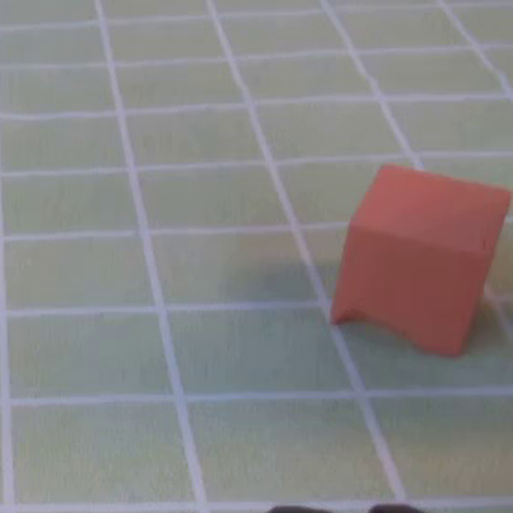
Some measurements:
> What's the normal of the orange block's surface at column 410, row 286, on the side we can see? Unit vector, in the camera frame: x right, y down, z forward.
[-0.31, 0.51, -0.80]
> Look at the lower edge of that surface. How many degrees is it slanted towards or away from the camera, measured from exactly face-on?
away by 33°
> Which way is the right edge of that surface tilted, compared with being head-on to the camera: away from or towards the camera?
towards
